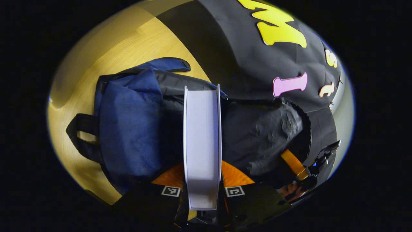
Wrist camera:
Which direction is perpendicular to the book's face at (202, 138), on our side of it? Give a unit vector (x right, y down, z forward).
[0.02, -0.21, -0.98]
